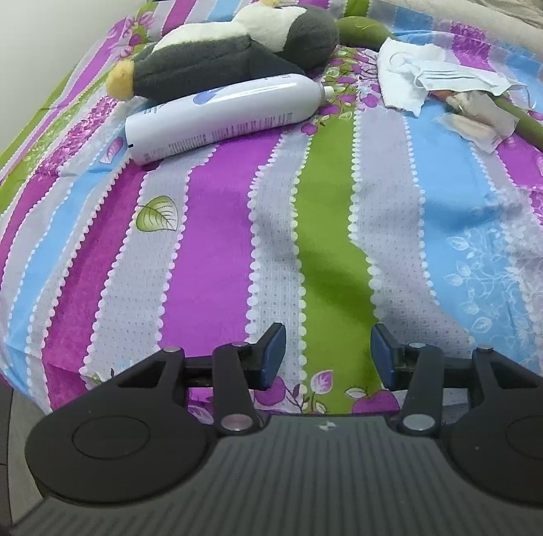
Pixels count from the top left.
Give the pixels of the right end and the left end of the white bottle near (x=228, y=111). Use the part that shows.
(x=332, y=90) and (x=128, y=145)
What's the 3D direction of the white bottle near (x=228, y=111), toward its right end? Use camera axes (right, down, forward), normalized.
(0.94, -0.33, 0.10)
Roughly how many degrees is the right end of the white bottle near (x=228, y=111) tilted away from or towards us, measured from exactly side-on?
7° away.
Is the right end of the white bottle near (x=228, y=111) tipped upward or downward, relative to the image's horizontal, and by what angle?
15° up.
